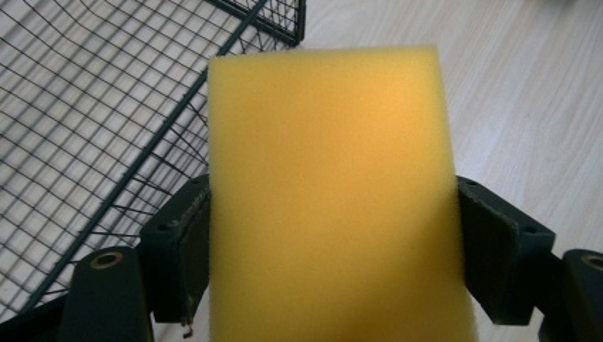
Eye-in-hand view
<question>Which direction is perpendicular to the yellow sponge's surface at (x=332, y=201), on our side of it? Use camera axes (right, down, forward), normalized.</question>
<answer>[-0.01, -0.12, -0.99]</answer>
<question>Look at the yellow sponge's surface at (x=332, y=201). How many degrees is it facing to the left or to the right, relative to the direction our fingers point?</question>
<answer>left by 1°</answer>
